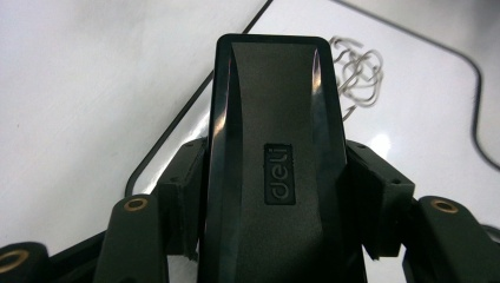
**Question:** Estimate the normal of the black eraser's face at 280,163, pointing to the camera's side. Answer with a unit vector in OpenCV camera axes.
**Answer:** [0.04, -0.34, -0.94]

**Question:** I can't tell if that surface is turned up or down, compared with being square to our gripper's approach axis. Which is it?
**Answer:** up

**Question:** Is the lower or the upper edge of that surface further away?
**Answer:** the upper edge

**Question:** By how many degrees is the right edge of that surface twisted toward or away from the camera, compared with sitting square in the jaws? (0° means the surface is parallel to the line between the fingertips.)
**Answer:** away from the camera by 2 deg

